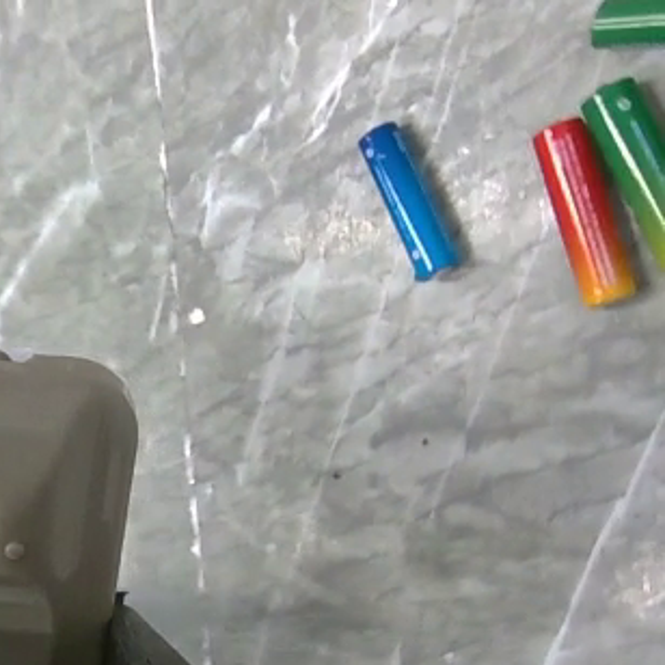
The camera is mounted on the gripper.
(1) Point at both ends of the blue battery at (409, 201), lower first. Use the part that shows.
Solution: (444, 273) and (375, 128)
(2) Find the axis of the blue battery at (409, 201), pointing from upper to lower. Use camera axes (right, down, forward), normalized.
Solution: (0.40, 0.89, -0.19)
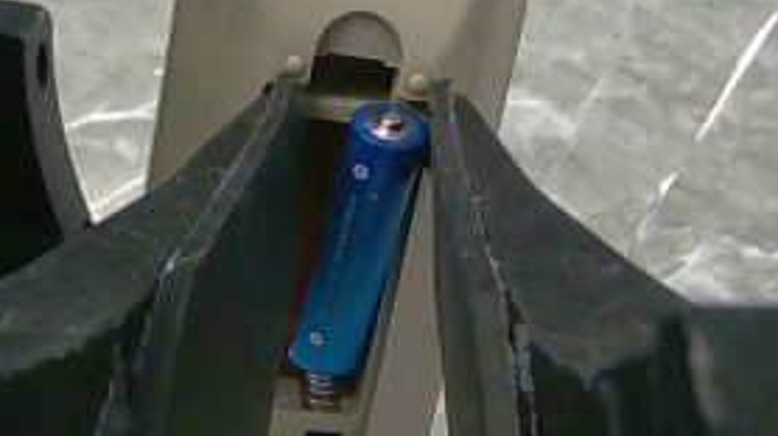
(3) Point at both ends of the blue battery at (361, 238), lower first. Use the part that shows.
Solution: (321, 378) and (398, 105)
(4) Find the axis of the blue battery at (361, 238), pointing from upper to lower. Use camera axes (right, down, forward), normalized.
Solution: (-0.23, 0.78, 0.58)
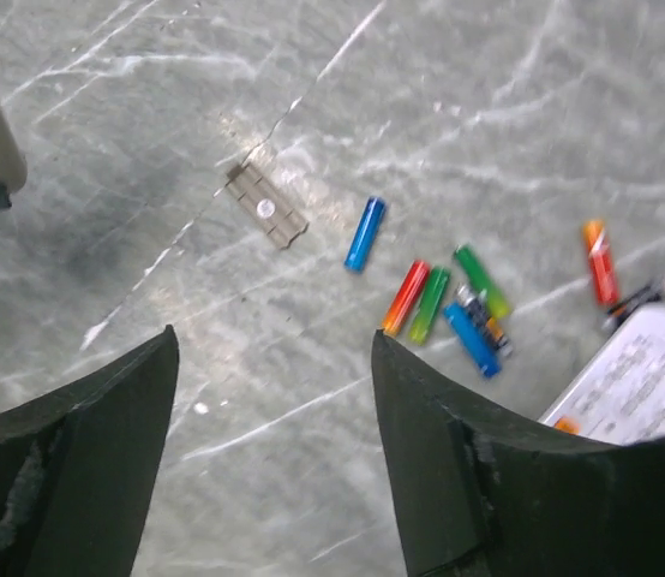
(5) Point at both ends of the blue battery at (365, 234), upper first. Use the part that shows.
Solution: (379, 198) and (351, 270)
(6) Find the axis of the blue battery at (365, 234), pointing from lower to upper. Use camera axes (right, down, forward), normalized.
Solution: (0.36, -0.93, 0.08)
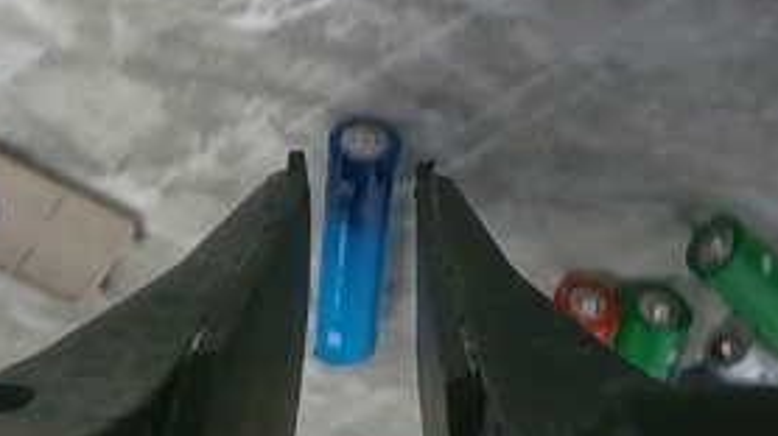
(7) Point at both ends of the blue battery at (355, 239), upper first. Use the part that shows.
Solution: (366, 118) and (344, 365)
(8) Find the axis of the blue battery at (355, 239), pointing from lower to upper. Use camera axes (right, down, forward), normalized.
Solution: (0.09, -0.83, -0.55)
